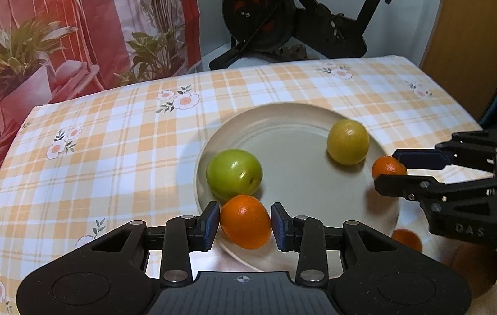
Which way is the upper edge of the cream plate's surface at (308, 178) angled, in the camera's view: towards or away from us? Away from us.
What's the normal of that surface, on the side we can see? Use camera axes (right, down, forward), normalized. x=0.00, y=-0.59, z=-0.81
